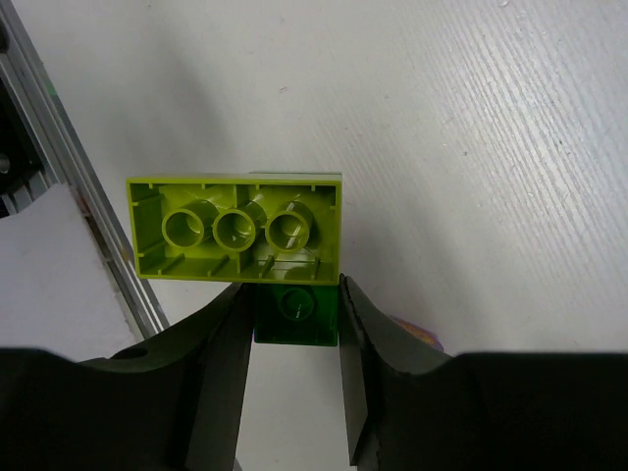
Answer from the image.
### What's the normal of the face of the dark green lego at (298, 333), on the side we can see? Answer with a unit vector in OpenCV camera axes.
x=-0.07, y=0.18, z=-0.98

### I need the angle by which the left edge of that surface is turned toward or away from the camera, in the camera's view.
Away from the camera by 6°.

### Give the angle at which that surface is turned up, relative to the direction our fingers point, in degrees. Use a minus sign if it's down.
39

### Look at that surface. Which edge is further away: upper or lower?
The lower edge.

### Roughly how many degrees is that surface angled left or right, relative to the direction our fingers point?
Left by 5°.

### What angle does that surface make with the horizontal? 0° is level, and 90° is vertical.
17°.

